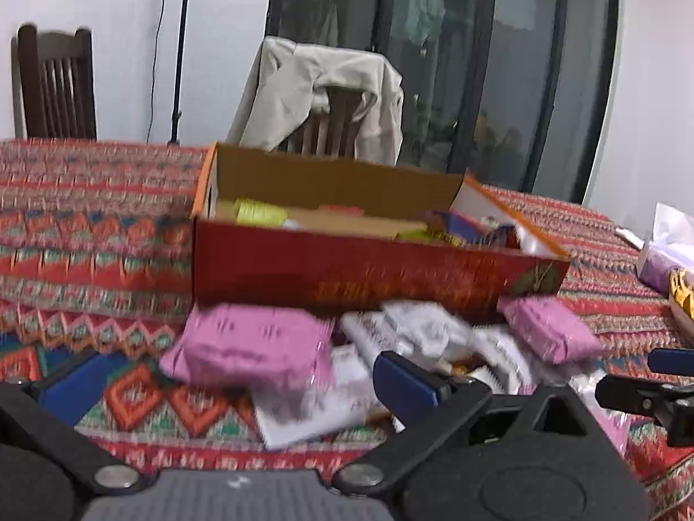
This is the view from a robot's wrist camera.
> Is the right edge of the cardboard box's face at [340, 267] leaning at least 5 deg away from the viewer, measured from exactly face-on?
yep
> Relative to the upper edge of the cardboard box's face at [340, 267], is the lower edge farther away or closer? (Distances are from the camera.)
farther away
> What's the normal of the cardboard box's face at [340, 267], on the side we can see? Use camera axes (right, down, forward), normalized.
(0.21, 0.52, -0.83)
